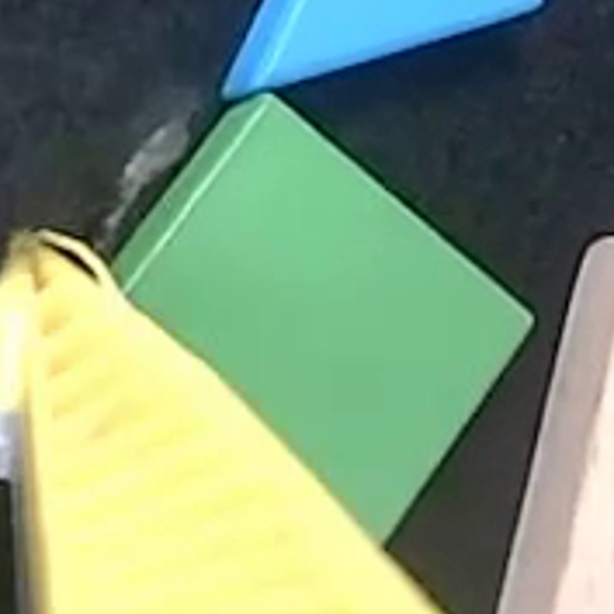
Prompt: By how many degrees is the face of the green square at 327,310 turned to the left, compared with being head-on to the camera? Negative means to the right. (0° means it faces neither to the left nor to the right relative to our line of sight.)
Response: -25

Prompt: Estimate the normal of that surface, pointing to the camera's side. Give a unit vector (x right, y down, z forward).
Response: [0.41, -0.01, -0.91]

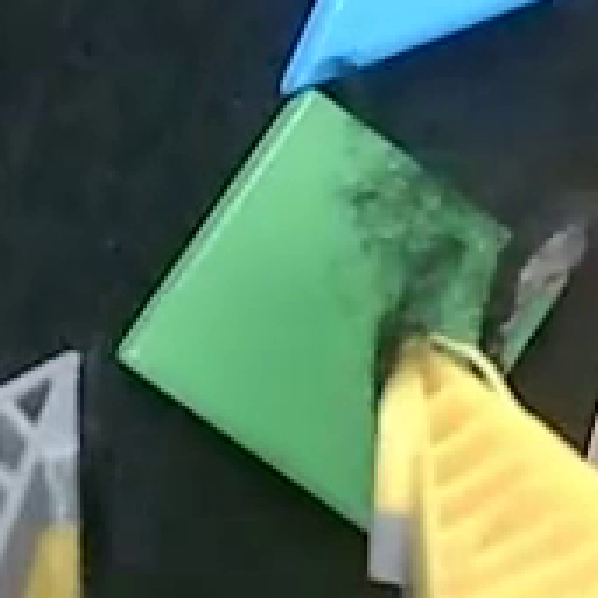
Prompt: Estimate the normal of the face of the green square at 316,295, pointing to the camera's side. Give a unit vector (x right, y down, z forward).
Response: [0.18, 0.04, -0.98]

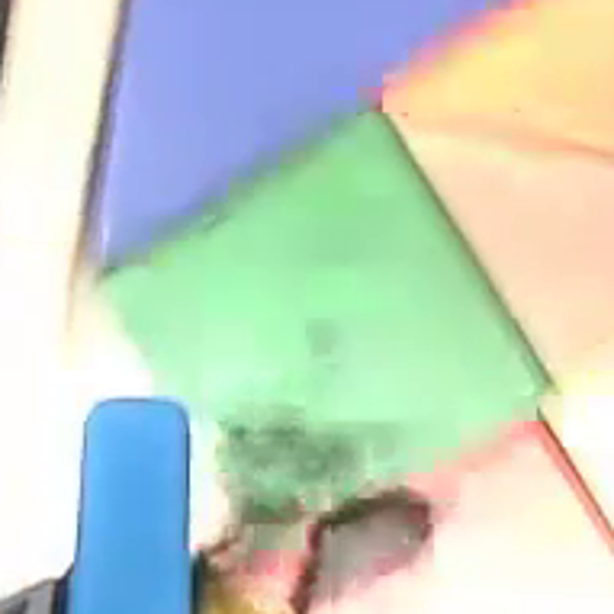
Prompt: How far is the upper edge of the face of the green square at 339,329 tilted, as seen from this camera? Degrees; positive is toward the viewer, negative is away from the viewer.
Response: 17

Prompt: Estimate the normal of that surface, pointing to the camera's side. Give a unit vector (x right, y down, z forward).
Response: [-0.04, 0.27, -0.96]

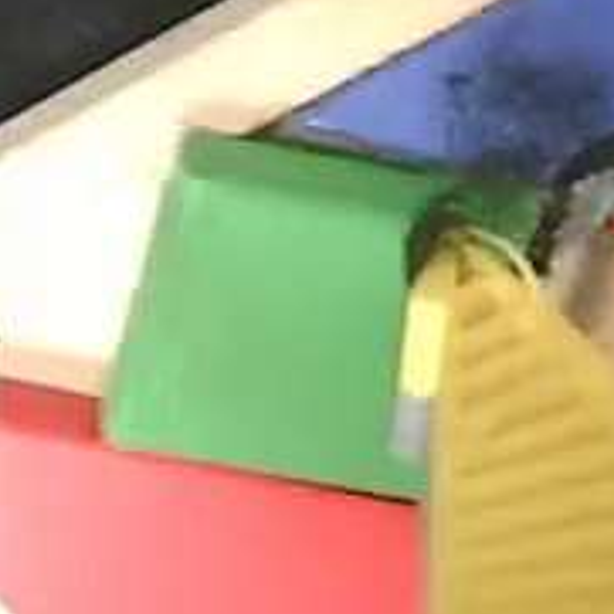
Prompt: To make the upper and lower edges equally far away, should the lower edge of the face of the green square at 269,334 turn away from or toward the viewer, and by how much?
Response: Turn it 33° toward the viewer.

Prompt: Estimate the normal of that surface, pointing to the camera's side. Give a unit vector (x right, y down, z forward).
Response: [0.13, 0.53, -0.84]

